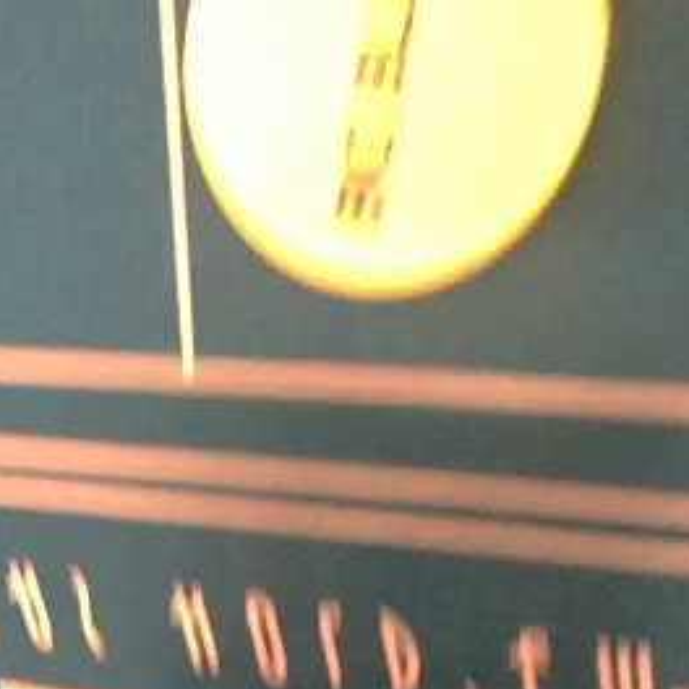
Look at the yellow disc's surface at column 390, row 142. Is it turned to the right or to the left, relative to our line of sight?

left

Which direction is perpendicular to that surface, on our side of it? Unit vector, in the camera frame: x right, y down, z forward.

[-0.28, 0.17, -0.95]

